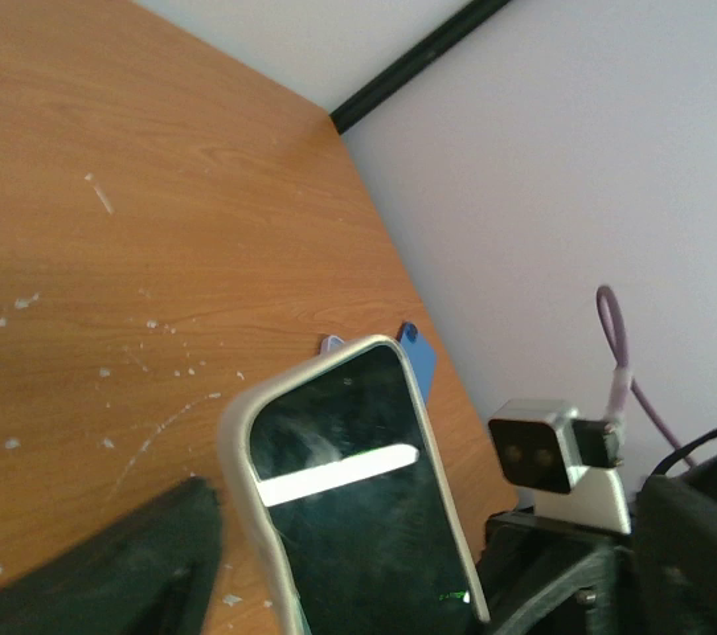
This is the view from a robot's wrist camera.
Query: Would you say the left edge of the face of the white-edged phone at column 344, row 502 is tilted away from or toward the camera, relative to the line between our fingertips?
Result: Toward the camera
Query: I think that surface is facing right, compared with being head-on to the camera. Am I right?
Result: Yes
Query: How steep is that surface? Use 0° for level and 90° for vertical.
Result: 24°
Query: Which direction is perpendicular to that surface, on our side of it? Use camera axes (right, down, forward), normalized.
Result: x=0.69, y=-0.13, z=-0.72
